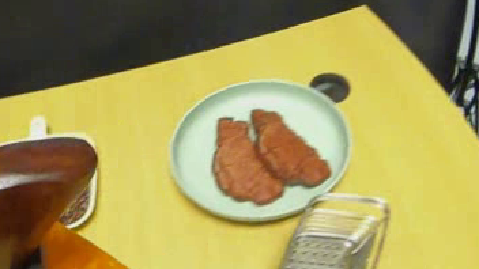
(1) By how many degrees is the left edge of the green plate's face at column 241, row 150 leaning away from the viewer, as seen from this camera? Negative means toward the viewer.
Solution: 7
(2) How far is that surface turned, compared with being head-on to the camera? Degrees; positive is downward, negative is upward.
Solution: -37
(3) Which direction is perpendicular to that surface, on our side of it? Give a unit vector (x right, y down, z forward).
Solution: [-0.11, -0.63, -0.77]
